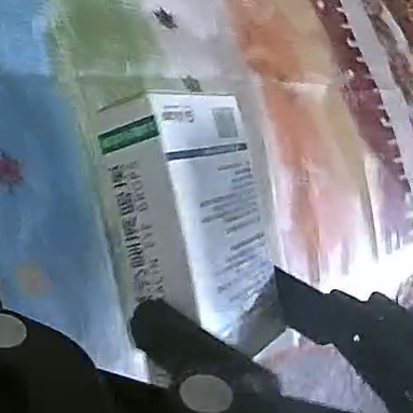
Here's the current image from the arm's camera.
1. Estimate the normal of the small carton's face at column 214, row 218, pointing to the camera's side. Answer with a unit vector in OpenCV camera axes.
(0.87, -0.20, -0.45)
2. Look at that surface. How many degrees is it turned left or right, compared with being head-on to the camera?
63 degrees right.
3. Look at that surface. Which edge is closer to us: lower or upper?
The lower edge.
